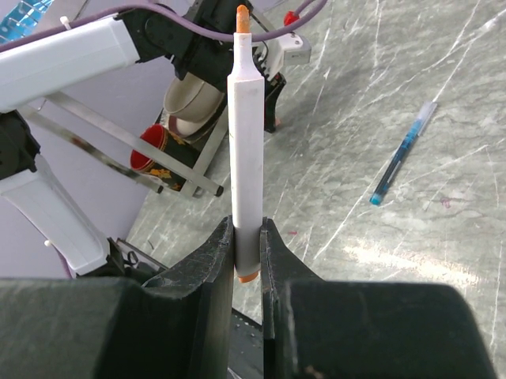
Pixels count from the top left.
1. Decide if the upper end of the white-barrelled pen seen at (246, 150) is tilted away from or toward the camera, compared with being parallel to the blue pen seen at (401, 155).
Toward
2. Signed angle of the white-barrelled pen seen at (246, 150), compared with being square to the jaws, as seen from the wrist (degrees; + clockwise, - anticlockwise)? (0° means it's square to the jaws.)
0
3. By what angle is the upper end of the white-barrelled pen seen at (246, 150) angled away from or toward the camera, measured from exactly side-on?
Toward by 23°
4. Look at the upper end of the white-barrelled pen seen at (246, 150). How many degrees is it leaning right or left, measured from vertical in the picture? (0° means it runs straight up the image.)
Left by 1°
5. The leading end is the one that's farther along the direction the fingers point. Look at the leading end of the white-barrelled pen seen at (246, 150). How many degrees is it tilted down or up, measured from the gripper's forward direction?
Up by 66°
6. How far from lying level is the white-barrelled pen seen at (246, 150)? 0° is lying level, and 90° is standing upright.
40°
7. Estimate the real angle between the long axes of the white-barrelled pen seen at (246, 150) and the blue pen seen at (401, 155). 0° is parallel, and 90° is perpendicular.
40°
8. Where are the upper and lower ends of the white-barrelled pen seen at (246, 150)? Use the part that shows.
(244, 5) and (249, 282)
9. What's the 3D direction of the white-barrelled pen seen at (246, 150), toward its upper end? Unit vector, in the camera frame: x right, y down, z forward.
[-0.01, -0.90, -0.44]
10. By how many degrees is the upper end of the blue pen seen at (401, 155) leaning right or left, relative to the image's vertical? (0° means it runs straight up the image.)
Right by 30°
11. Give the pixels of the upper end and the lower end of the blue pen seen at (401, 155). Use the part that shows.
(432, 101) and (372, 204)
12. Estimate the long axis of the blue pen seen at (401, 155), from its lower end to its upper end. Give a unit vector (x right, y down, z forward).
[0.51, -0.86, 0.01]
